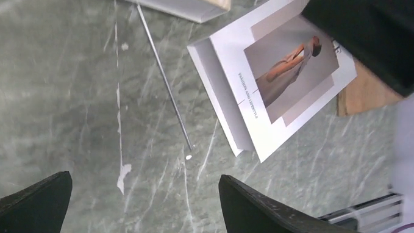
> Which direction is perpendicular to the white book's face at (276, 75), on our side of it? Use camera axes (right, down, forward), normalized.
(0.61, 0.00, -0.79)
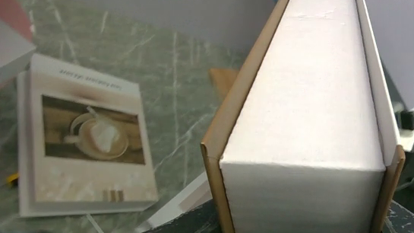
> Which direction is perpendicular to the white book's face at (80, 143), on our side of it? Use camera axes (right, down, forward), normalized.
(0.63, -0.49, -0.60)
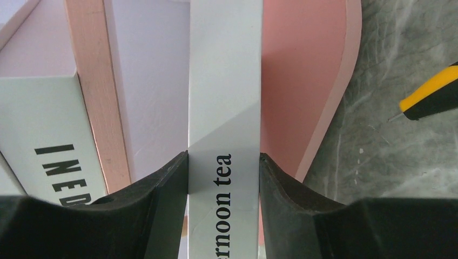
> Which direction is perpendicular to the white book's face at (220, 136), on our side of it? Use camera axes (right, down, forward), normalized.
(-0.02, 0.03, -1.00)
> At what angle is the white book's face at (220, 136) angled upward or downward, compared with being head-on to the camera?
3 deg down
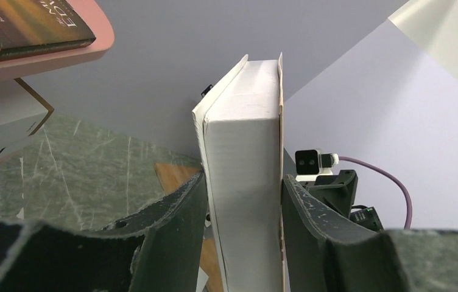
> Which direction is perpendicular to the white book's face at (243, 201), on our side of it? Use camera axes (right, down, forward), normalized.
(-0.11, 0.43, -0.90)
